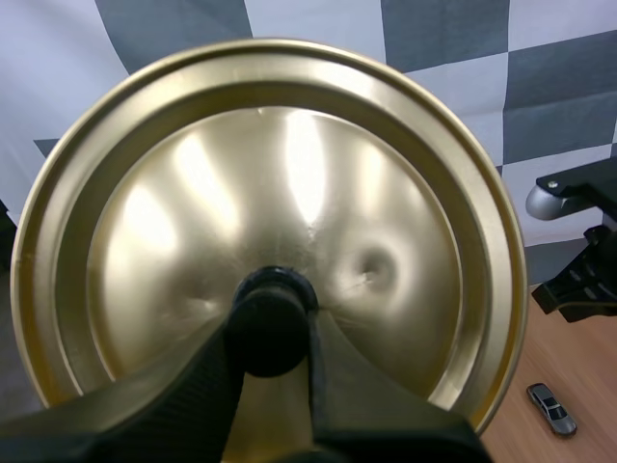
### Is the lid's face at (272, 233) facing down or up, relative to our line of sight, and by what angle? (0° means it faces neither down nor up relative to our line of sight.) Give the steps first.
Normal (right, down, forward): (-0.03, 0.05, -1.00)
Result: Down by 3 degrees

